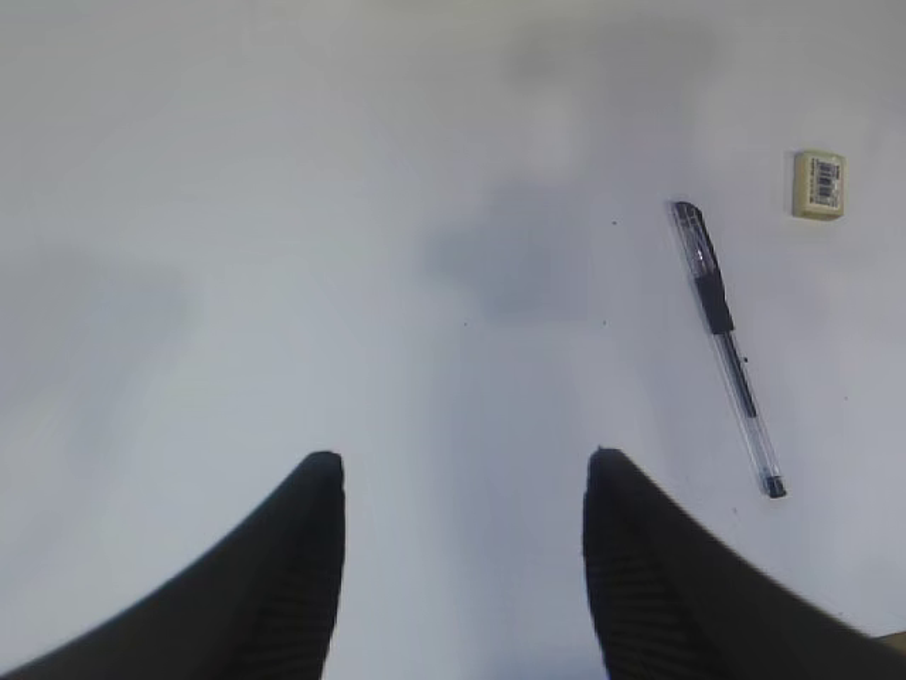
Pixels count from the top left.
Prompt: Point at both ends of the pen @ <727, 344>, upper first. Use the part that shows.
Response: <684, 200> and <774, 498>

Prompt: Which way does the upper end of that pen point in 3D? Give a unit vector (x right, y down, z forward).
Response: [-0.28, -0.96, -0.02]

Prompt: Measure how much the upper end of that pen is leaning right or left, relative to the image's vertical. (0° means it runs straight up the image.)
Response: 17 deg left

